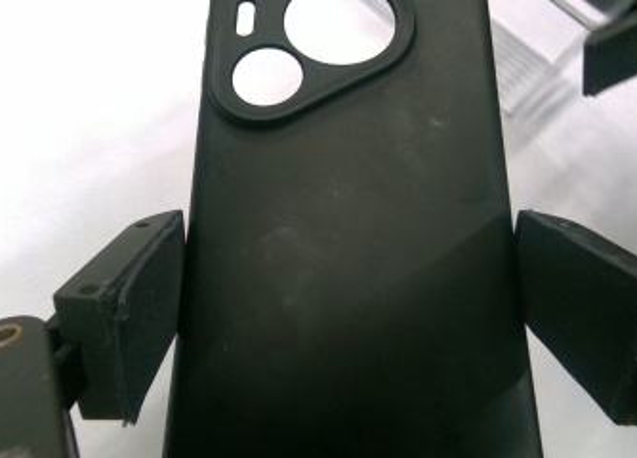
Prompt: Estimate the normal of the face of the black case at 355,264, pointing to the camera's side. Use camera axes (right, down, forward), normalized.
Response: x=0.00, y=-0.27, z=-0.96

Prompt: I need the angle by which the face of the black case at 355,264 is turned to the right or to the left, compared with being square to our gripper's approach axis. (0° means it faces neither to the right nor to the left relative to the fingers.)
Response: left by 2 deg

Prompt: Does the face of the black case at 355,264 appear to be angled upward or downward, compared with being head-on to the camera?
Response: up

